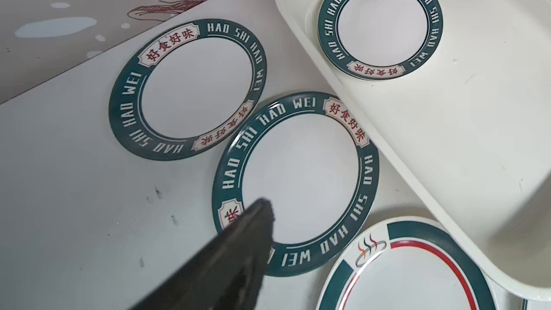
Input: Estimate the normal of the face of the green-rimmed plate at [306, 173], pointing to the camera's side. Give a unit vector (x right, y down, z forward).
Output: (-0.33, -0.19, -0.93)
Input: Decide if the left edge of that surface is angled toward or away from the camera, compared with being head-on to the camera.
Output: away from the camera
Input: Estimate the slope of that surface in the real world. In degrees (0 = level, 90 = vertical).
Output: 1 degree
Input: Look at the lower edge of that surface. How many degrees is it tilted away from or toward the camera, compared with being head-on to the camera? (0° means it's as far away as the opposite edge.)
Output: 8 degrees toward the camera
